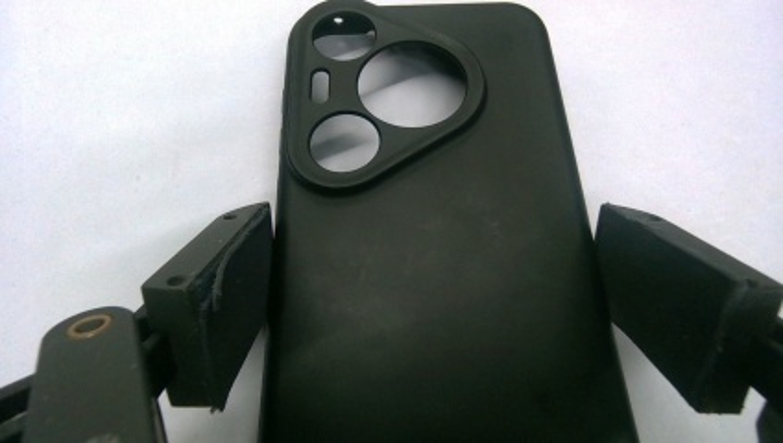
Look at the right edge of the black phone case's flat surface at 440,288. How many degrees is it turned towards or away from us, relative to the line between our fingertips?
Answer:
towards by 1 degree
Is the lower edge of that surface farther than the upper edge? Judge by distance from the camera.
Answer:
no
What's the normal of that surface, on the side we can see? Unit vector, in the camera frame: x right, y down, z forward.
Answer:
(-0.01, -0.34, -0.94)
